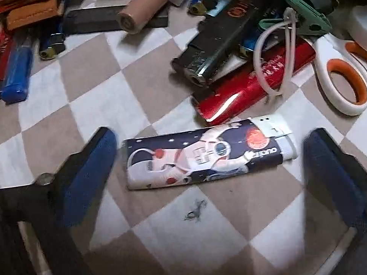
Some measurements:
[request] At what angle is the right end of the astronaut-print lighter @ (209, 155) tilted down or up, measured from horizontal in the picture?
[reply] up by 11°
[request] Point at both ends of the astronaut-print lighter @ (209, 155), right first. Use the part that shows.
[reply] (293, 135) and (124, 168)
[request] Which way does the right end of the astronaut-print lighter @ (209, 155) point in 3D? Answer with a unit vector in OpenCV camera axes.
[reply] (0.98, -0.17, -0.03)
